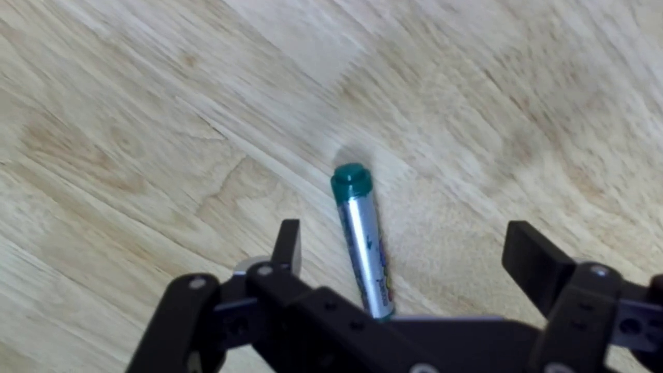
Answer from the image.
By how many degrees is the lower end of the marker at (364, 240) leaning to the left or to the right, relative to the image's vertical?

right by 13°

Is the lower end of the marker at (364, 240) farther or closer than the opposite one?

farther

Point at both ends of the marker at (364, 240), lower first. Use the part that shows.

(383, 321) and (346, 164)

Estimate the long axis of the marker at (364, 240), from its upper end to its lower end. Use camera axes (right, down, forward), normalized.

[0.23, 0.89, 0.40]

